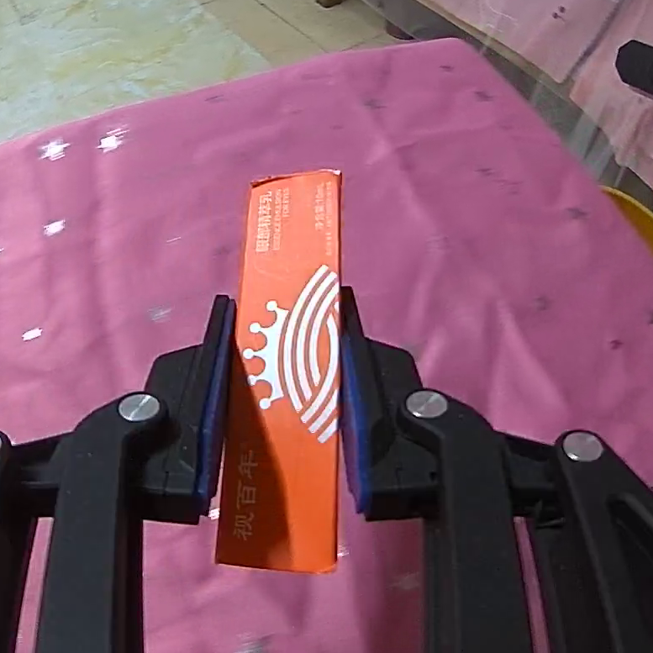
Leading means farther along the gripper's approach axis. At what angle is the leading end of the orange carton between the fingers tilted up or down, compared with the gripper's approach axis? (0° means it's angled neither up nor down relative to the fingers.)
Up by 38°

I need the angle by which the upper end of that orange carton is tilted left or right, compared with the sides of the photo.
Right by 3°

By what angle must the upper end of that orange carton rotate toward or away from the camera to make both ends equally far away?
Turn it toward the camera by 18°

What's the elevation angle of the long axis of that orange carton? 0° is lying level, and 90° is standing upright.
4°

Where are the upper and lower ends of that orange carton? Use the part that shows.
<293, 168> and <274, 573>

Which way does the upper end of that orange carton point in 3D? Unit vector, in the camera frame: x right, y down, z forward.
[0.00, -0.94, 0.35]

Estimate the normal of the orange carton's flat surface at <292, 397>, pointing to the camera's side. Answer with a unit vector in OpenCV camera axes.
[-0.22, -0.34, -0.91]

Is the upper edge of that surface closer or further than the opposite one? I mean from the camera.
Further

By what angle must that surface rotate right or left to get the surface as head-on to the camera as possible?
Turn it right by 16°

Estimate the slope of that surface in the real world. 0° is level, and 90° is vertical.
21°

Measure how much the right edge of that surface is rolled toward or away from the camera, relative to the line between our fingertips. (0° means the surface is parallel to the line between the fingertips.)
Toward by 18°

